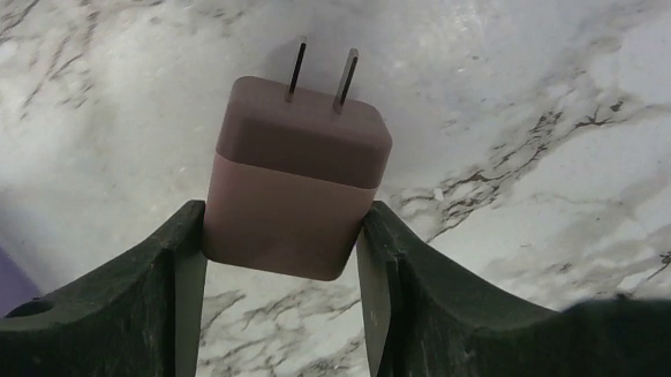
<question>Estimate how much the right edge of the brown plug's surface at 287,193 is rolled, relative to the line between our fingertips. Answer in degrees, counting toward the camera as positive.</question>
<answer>-3</answer>
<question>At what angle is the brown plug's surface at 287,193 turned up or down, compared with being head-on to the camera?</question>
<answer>30 degrees down</answer>
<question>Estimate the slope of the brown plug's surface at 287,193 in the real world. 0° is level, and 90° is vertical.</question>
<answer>3 degrees</answer>
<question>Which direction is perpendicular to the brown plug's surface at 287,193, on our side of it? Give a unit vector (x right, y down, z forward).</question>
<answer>(0.10, 0.49, -0.87)</answer>
